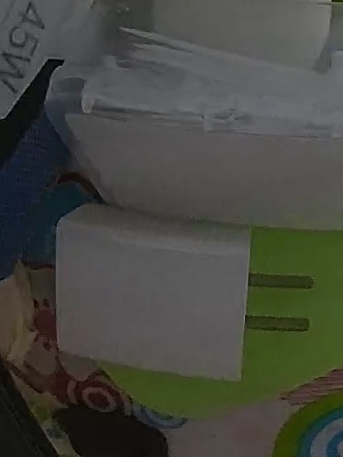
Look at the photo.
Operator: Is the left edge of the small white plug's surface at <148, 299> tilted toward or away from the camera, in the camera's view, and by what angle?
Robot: 14 deg away
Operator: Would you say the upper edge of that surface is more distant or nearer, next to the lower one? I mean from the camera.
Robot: nearer
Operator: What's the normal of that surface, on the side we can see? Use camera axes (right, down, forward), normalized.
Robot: x=-0.18, y=0.24, z=-0.95
